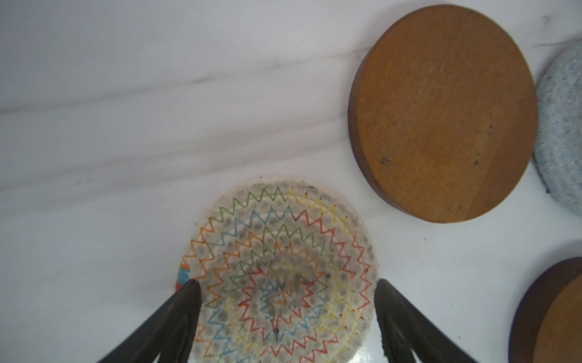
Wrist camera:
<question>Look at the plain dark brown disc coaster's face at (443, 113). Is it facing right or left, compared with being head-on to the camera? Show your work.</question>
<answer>Normal (right, down, forward): x=0.13, y=0.06, z=-0.99
Result: Right.</answer>
